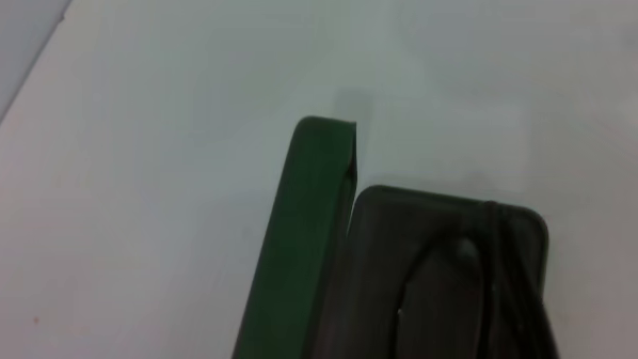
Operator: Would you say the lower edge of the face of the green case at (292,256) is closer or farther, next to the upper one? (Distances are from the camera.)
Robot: closer
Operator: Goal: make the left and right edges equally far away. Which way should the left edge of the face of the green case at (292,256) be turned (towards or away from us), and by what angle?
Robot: turn it 7 deg towards us
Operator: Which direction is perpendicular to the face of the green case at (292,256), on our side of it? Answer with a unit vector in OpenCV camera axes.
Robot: [-0.09, -0.30, -0.95]
